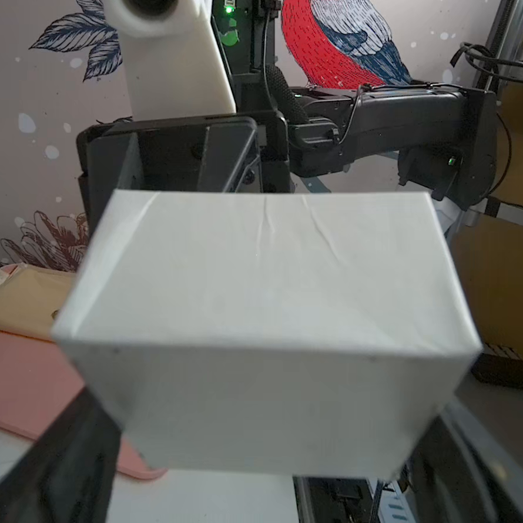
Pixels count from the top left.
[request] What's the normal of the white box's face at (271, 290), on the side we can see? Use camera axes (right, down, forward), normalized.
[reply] x=-0.03, y=-0.54, z=-0.84
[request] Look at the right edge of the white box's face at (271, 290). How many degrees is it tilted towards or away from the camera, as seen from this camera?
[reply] 1 degree towards
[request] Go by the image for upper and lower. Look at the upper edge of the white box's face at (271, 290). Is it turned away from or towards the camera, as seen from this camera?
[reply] Away
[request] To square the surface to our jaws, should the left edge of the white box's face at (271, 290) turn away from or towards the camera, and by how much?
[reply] Turn it 2 degrees towards the camera
